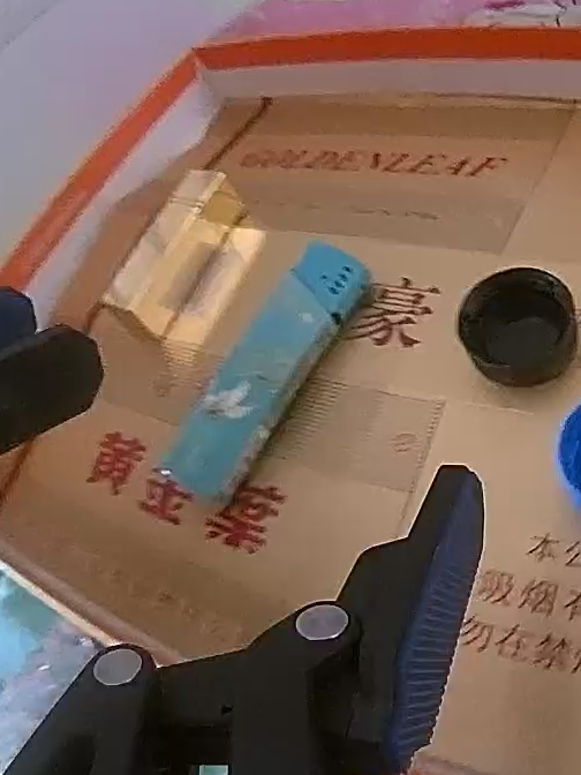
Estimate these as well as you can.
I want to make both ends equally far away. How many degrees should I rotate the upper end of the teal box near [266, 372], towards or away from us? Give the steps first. Ends: upper [351, 255]; lower [189, 493]
Axis, lower to upper (right, down, forward): (0.56, -0.81, 0.18)
Result: Turn it towards us by 11 deg.
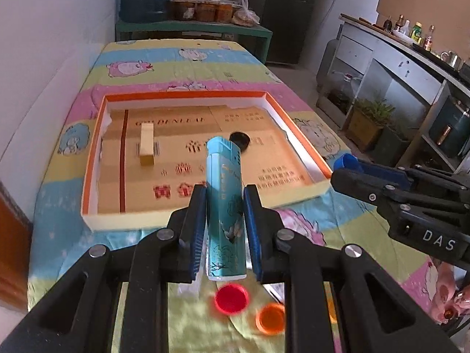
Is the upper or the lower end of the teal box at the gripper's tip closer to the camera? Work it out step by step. Ends: upper [223, 136]; lower [227, 280]
Axis, lower to upper (right, down, forward): (-0.05, -0.93, 0.36)
Result: Lower.
